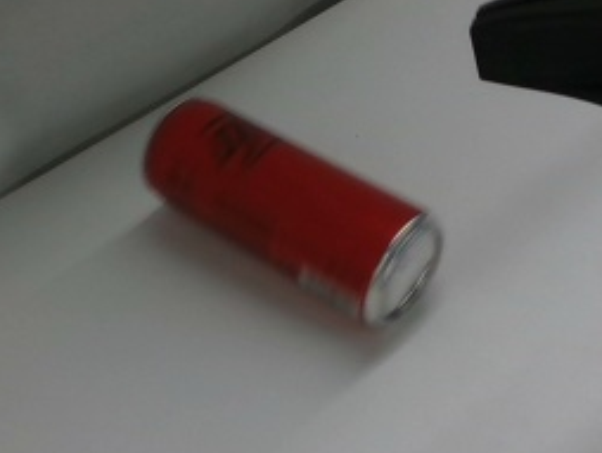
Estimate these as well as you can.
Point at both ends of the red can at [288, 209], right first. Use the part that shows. [421, 290] and [156, 129]
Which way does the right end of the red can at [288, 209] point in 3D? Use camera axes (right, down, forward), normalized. x=0.77, y=0.47, z=-0.42
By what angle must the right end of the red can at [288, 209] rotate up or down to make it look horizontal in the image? turn it up by 31 deg
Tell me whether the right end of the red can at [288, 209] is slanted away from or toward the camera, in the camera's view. toward the camera
